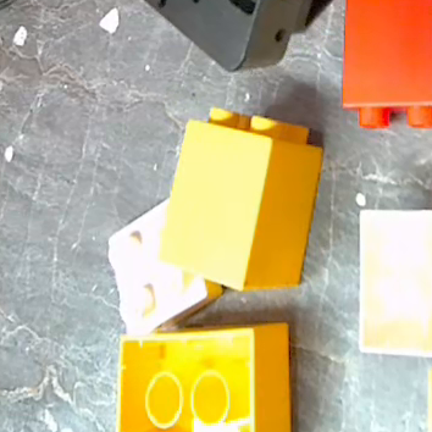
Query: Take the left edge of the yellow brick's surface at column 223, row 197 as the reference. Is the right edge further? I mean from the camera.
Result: no
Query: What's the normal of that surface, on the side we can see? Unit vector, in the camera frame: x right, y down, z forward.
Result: x=-0.57, y=-0.04, z=-0.82
